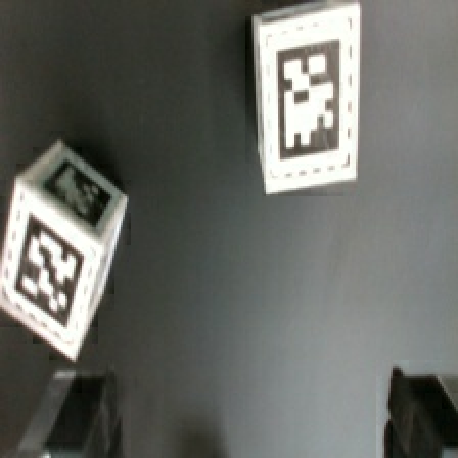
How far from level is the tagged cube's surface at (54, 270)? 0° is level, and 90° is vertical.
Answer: 1°
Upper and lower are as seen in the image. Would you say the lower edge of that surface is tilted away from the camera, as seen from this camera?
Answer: yes
